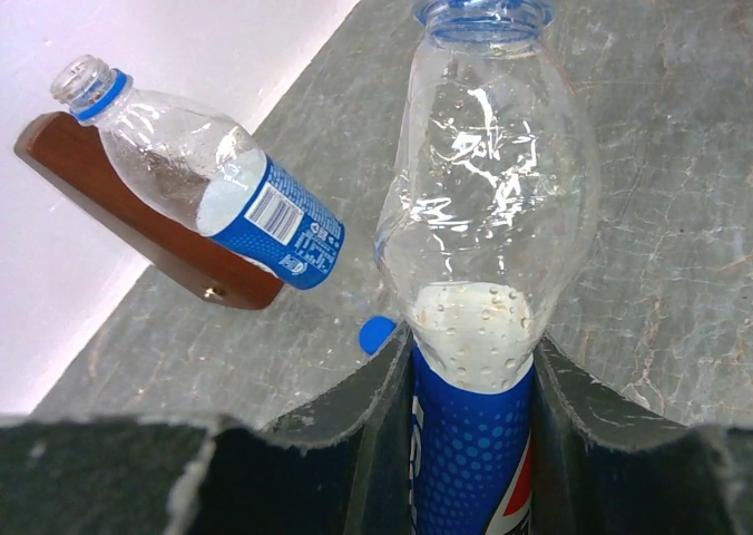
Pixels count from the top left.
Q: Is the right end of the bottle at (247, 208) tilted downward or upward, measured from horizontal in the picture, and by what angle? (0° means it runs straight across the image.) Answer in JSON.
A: {"direction": "down", "degrees": 36}
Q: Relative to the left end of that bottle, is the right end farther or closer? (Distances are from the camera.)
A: Farther
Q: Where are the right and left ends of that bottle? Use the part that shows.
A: (385, 308) and (60, 72)
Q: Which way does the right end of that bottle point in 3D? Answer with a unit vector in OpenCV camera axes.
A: (0.59, 0.49, 0.65)
